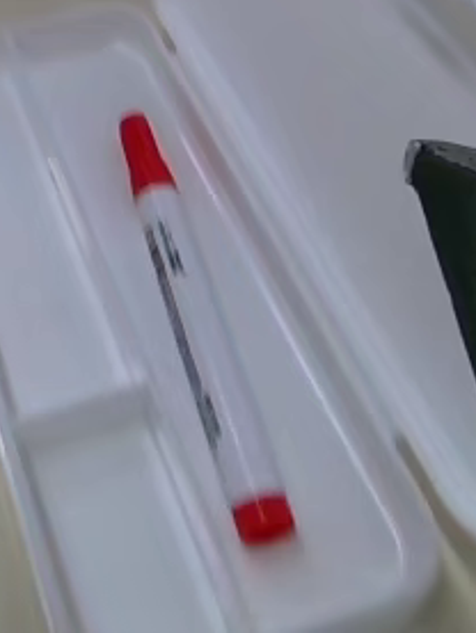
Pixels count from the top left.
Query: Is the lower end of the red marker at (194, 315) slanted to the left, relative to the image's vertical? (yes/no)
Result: No
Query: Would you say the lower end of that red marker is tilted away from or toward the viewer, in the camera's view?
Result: Toward
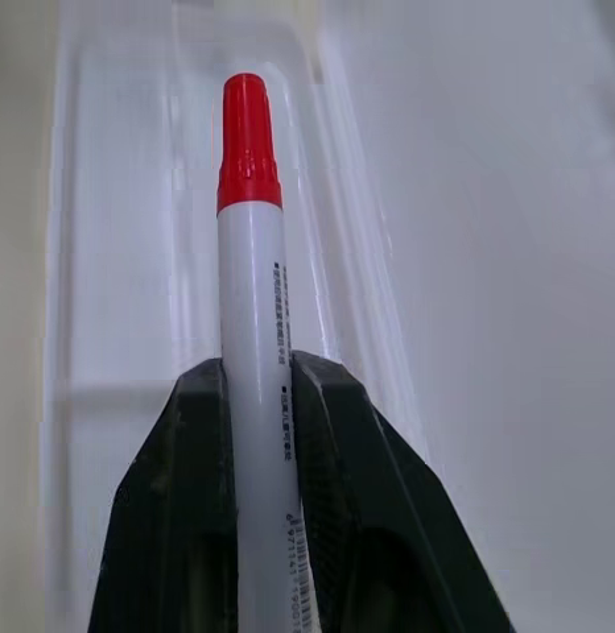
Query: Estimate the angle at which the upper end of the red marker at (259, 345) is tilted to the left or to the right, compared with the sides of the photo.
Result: Left by 3°
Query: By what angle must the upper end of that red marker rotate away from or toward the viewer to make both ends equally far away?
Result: Turn it toward the viewer by 21°
